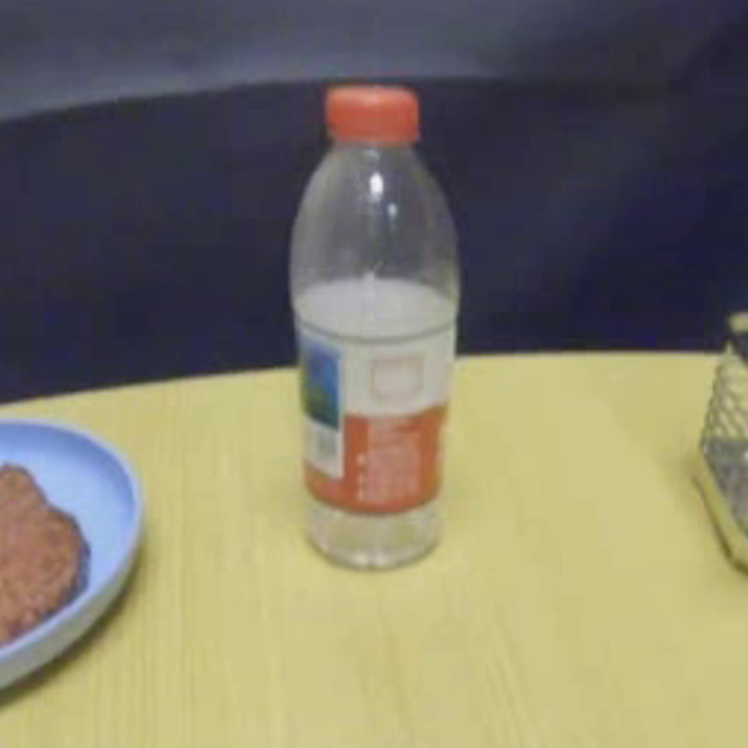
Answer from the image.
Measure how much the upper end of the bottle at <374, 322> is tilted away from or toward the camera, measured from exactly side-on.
19° toward
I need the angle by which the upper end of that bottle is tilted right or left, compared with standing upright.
3° right
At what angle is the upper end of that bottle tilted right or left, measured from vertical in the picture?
1° right
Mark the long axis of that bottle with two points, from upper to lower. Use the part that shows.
<373, 86> and <364, 565>
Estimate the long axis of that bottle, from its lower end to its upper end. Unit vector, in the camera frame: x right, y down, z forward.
[0.04, -0.93, -0.35]
